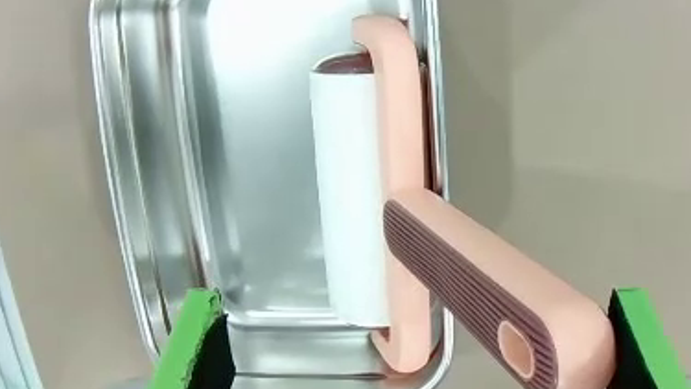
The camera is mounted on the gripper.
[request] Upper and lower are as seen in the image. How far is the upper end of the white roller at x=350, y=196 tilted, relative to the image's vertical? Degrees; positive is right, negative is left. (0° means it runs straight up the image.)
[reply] -5
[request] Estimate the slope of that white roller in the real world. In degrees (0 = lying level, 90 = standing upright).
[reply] 3 deg
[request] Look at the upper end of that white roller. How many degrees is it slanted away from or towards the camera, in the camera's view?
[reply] 14 deg towards
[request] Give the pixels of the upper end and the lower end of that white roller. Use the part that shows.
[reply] x=338, y=63 and x=363, y=329
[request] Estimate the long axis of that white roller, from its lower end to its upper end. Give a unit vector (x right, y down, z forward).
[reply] (-0.09, -0.97, -0.23)
